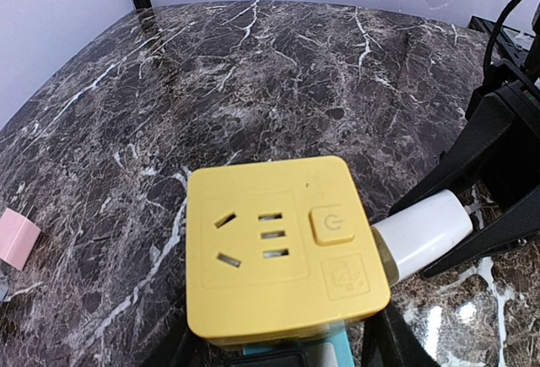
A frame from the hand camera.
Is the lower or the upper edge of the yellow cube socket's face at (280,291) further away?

the upper edge

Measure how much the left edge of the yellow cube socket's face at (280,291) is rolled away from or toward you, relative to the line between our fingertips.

toward me by 1 degree

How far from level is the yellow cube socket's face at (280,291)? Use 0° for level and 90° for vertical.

5 degrees

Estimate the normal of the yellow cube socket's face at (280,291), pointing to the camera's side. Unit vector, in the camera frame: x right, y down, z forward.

[0.01, -0.59, -0.81]

